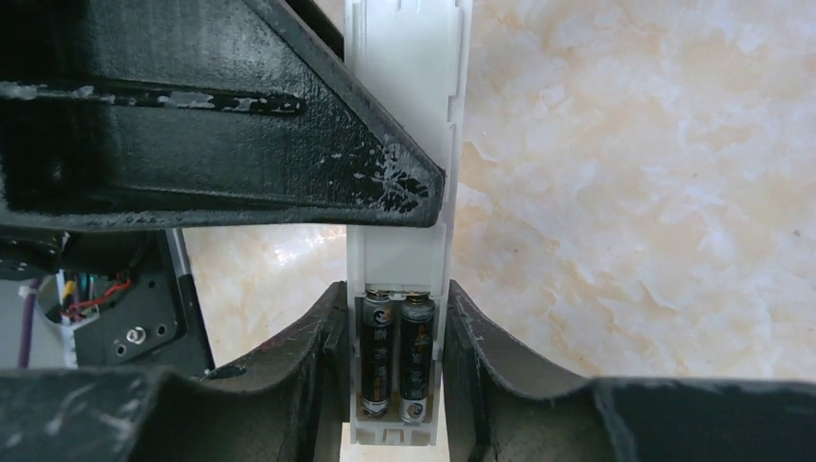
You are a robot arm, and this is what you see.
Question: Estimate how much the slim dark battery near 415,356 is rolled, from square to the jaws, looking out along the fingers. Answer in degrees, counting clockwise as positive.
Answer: 2

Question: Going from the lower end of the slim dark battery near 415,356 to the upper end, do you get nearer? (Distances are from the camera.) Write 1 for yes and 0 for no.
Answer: 1

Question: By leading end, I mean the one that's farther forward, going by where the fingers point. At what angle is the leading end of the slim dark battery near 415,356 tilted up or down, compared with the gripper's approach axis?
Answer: up by 59°

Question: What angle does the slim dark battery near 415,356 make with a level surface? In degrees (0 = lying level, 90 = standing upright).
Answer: 30°

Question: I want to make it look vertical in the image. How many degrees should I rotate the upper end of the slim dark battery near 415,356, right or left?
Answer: turn it left by 3°

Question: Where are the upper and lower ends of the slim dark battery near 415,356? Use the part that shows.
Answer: 419,294 and 412,422

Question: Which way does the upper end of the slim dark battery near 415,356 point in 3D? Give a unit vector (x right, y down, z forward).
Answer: [0.04, -0.95, -0.31]

